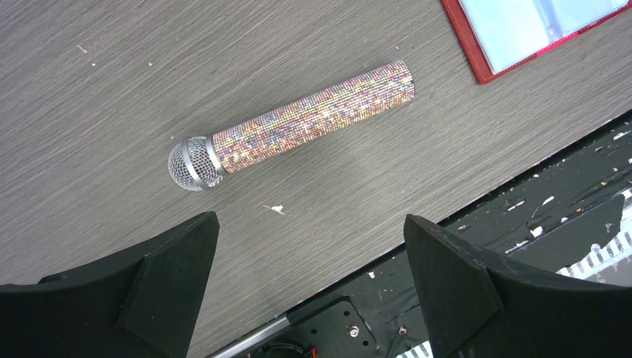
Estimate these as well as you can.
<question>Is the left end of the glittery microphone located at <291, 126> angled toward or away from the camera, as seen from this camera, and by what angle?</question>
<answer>away from the camera by 1 deg</answer>
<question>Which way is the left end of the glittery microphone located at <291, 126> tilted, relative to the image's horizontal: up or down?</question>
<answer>down</answer>
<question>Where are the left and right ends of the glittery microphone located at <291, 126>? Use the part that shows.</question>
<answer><171, 175> and <412, 78></answer>
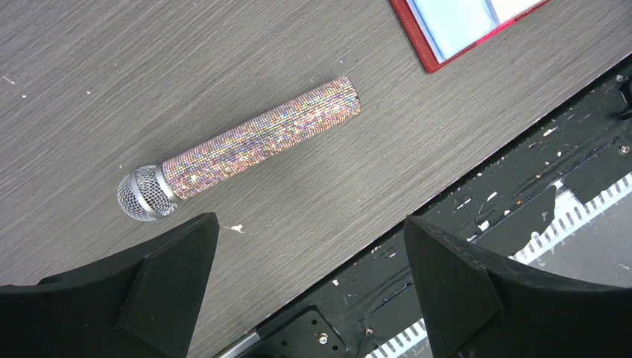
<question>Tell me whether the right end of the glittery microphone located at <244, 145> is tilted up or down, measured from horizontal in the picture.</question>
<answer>up</answer>
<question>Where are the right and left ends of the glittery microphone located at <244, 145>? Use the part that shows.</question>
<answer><355, 90> and <121, 207></answer>
